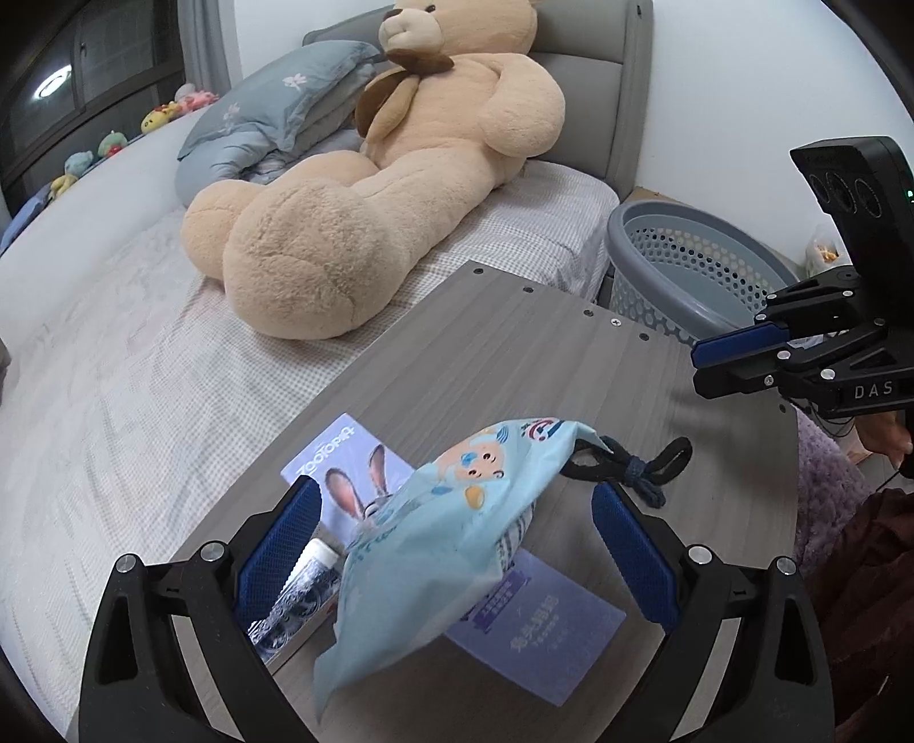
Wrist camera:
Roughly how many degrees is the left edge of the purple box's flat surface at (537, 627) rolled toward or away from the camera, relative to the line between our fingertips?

3 deg away from the camera

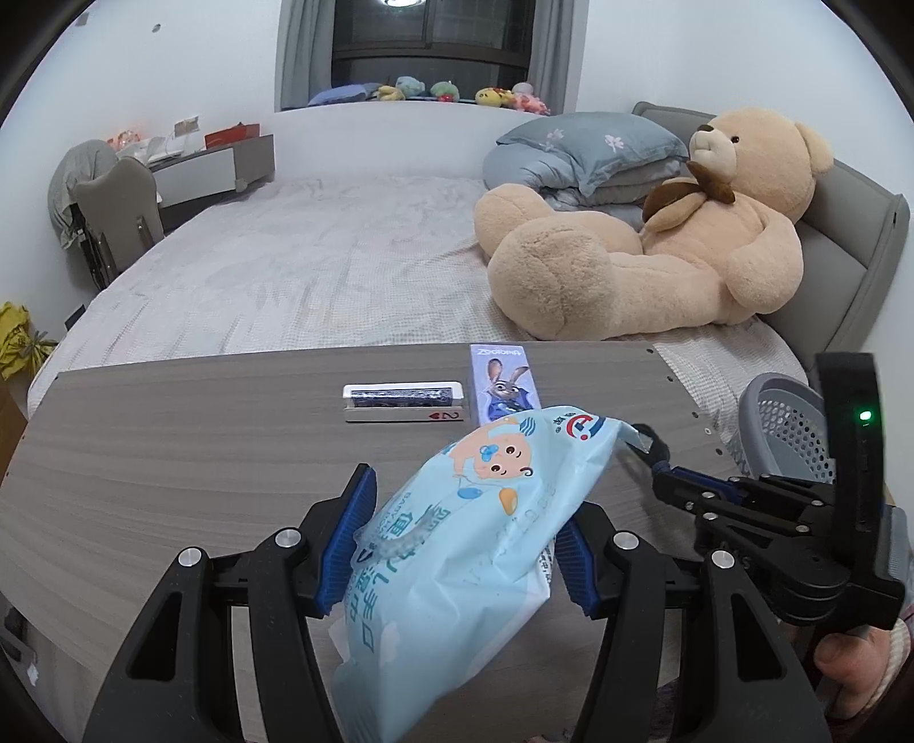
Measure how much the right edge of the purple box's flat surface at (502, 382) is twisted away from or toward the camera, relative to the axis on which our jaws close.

4 deg away from the camera

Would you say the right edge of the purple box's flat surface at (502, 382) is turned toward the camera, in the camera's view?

No

